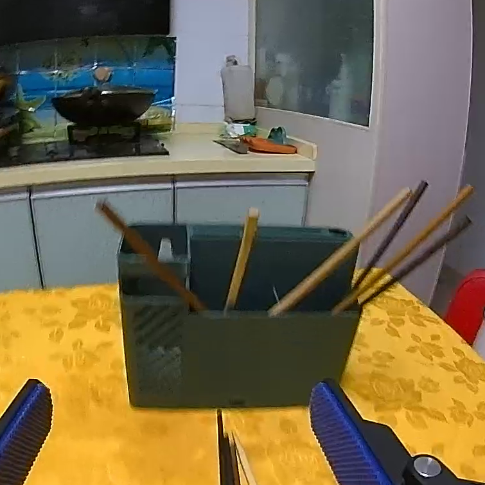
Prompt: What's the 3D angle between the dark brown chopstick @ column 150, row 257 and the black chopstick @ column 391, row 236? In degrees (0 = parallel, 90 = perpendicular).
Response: 69°.

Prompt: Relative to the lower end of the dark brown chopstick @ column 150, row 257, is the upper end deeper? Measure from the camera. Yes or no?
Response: No.

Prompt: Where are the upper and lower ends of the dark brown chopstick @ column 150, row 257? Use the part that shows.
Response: column 99, row 201 and column 202, row 313

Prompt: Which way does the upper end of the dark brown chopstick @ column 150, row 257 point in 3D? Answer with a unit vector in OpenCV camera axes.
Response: [-0.42, -0.64, -0.64]

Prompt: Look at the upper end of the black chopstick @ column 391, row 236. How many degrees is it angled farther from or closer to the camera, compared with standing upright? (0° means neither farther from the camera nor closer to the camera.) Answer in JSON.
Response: {"direction": "farther", "degrees": 25}

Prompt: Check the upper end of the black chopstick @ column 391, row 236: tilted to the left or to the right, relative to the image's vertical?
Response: Right.

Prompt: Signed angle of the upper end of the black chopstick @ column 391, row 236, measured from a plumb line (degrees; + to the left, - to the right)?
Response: -24

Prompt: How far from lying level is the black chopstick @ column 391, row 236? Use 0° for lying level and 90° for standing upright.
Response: 57°.

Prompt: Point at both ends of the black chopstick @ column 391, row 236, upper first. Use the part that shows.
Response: column 425, row 180 and column 353, row 290

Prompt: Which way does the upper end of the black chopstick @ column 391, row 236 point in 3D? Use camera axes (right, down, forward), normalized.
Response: [0.56, -0.82, -0.11]

